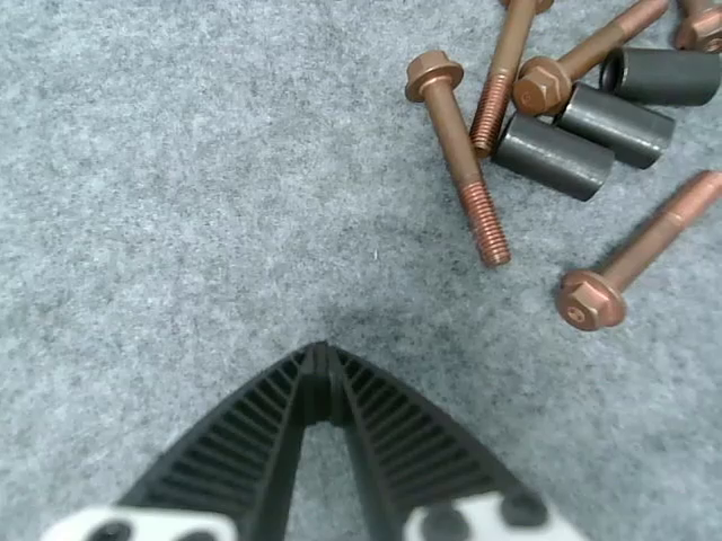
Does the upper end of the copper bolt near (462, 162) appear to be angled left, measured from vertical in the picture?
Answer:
Yes.
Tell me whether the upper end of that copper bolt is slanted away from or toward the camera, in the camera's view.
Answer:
Away.
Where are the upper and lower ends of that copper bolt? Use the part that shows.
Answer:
(422, 53) and (500, 265)
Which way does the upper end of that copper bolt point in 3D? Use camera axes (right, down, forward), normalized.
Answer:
x=-0.28, y=-0.93, z=0.23
